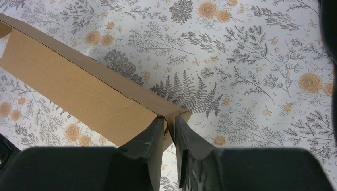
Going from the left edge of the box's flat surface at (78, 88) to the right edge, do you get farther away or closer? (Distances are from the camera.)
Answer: closer
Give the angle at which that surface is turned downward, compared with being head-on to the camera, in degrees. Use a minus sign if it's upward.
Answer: 1
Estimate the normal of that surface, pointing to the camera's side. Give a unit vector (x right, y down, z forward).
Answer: [-0.26, 0.04, -0.96]
